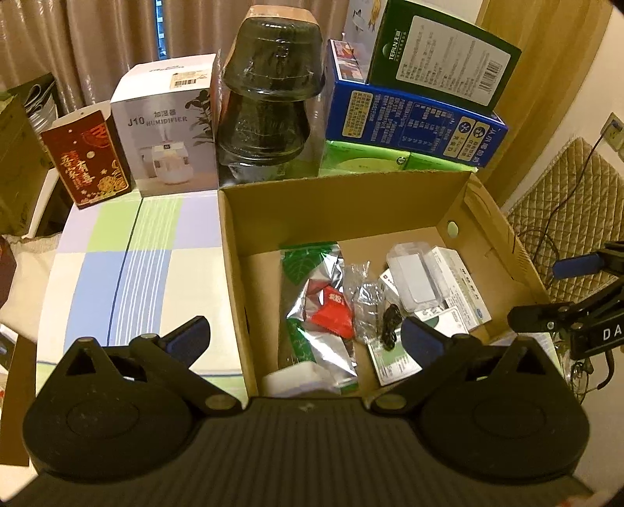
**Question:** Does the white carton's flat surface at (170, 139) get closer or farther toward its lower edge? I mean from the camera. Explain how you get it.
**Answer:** Normal (right, down, forward): [0.22, 0.86, -0.46]
Result: farther

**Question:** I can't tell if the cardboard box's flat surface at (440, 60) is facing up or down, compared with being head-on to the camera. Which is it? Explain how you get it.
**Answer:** Normal (right, down, forward): [0.03, 0.86, -0.51]
Result: down

